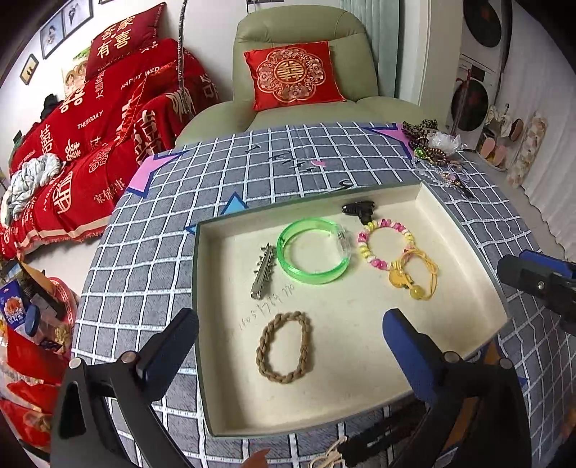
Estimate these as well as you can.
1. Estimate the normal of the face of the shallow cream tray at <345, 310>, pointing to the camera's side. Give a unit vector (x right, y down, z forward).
(-0.06, -0.63, -0.77)
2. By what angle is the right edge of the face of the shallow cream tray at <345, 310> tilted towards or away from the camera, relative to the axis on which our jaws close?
towards the camera by 4°
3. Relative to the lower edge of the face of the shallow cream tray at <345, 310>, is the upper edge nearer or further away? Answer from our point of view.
further away
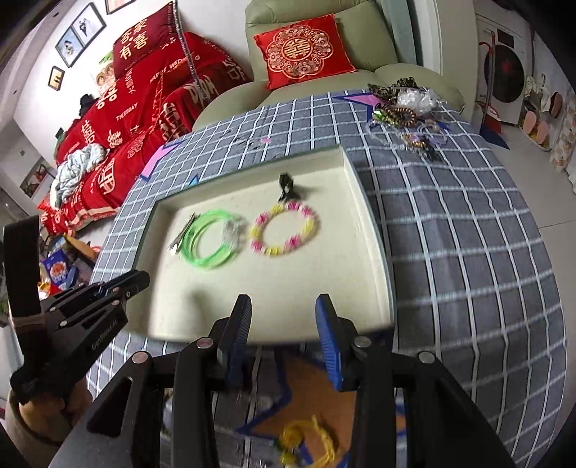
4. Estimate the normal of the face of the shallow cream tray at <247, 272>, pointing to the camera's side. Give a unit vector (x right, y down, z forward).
(-0.27, -0.54, -0.80)
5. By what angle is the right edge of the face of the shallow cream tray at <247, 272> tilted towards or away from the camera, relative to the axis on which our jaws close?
towards the camera by 17°
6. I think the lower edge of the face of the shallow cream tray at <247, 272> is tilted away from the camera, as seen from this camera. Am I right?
no
